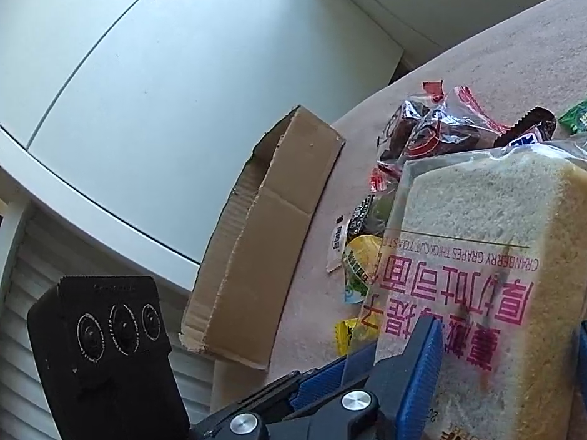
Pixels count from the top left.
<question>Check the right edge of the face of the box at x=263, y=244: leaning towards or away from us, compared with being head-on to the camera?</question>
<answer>Away</answer>
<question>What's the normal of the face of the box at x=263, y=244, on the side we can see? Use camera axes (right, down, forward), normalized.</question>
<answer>x=0.49, y=-0.14, z=-0.86</answer>
